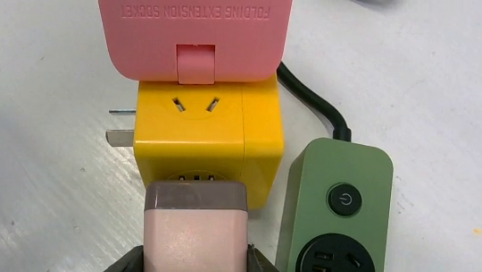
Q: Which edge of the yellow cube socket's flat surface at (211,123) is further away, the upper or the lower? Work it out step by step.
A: Normal (right, down, forward): [0.09, -0.51, -0.85]
Result: The upper edge
